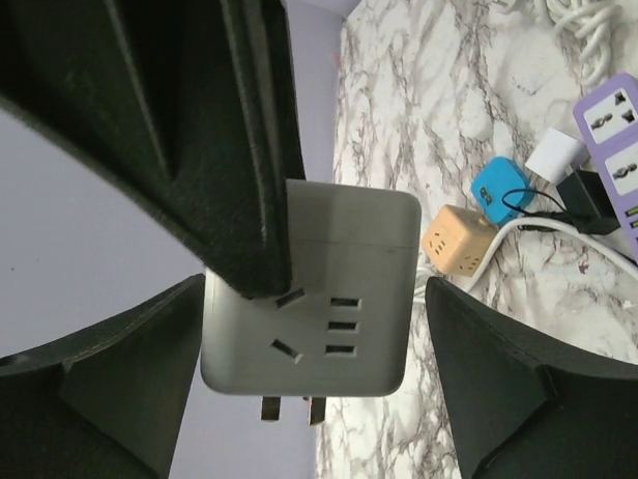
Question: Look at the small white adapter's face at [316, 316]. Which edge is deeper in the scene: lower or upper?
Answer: The lower edge.

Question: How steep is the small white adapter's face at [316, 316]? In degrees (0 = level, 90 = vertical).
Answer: 72 degrees.

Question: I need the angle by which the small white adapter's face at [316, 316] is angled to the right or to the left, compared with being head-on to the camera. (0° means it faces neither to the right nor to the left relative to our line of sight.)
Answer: To the right by 6 degrees.

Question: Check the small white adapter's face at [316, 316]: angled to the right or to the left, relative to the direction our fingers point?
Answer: To the right.

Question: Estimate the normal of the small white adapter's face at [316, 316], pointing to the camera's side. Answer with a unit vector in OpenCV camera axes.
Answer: [0.10, 0.15, -0.98]

